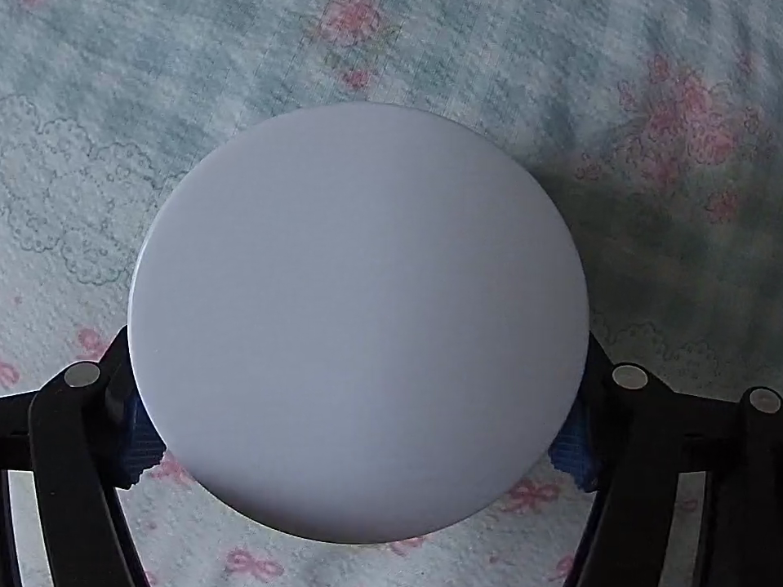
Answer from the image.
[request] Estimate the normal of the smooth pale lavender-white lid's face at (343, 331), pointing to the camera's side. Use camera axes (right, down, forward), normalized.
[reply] x=0.06, y=0.02, z=-1.00
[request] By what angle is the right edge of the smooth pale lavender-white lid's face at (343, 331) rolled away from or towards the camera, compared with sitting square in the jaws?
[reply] 1° towards
